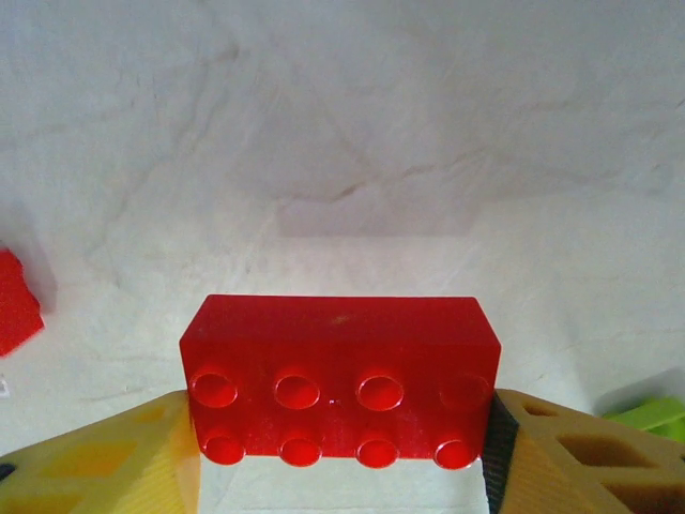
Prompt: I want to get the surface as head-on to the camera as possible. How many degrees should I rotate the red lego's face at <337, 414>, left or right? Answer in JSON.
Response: {"turn": "right", "degrees": 2}

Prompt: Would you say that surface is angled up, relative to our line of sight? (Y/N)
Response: N

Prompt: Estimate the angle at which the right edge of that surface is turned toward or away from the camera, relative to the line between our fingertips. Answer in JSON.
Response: {"direction": "toward", "degrees": 1}

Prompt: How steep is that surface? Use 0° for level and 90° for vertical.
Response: 2°

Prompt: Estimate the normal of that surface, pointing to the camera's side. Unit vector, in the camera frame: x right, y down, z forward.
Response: [-0.01, 0.30, -0.95]

